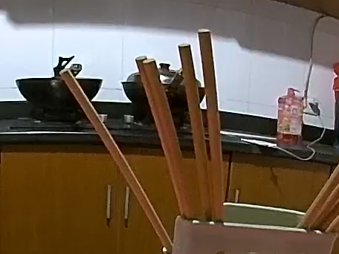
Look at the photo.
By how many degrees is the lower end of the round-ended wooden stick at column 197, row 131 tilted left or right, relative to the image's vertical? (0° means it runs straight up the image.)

Right by 7°.

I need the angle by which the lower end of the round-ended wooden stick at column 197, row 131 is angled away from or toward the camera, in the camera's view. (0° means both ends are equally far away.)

Away by 23°.

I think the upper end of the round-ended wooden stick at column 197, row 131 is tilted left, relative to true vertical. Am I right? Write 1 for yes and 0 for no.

1

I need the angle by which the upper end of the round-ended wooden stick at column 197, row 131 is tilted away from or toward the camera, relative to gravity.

Toward by 21°.

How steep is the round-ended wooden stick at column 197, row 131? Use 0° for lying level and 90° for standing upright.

67°.

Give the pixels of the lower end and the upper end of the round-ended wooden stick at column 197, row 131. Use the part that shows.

column 206, row 220 and column 183, row 43

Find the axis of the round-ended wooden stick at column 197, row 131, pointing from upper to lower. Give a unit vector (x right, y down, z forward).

(0.13, 0.93, 0.36)

